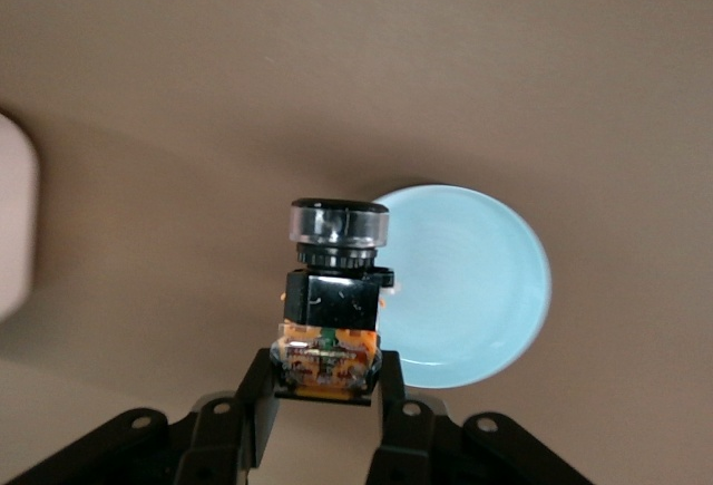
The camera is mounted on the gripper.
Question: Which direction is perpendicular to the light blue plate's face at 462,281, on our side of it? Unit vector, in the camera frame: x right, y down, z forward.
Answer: (-0.09, 0.34, -0.94)

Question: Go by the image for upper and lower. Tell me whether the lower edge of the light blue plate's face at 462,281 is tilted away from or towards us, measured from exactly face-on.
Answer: Away.

